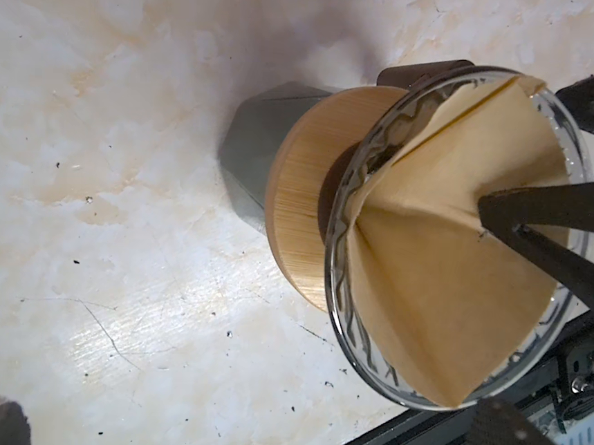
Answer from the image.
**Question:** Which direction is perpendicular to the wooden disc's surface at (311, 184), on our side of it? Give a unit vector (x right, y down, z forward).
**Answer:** x=0.37, y=0.19, z=-0.91

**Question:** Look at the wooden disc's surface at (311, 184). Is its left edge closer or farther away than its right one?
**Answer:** Closer.

